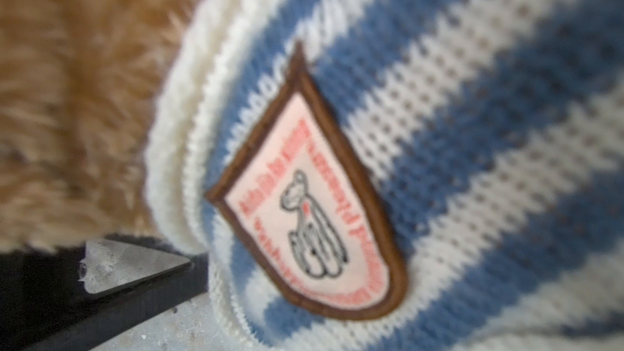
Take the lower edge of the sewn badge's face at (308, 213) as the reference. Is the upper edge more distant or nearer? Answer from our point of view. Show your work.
Normal (right, down, forward): x=-0.63, y=0.26, z=-0.73
Result: nearer

